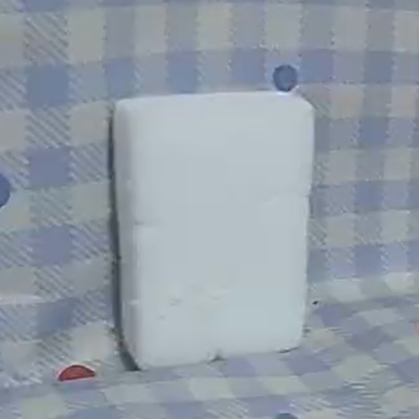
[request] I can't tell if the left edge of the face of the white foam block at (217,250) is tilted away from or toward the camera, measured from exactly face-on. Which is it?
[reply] Toward.
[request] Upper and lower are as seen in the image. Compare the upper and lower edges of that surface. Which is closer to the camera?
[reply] Upper.
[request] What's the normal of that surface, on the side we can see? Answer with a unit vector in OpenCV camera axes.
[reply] [0.30, 0.26, -0.92]
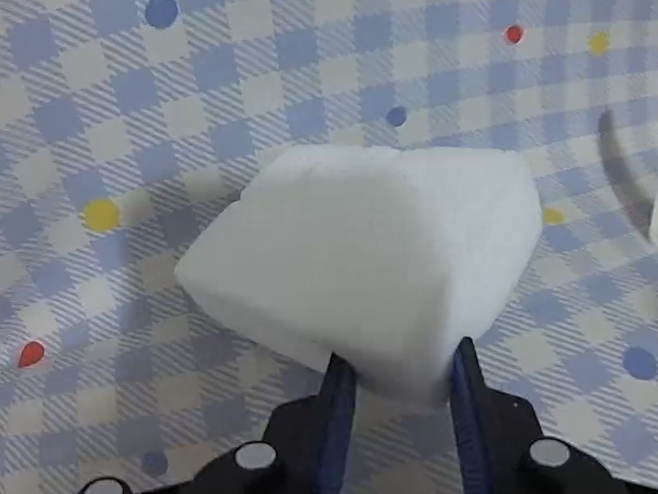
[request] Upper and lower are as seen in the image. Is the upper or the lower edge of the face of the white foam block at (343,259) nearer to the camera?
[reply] Lower.
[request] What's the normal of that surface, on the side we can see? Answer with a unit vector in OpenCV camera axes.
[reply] [-0.42, -0.63, -0.65]
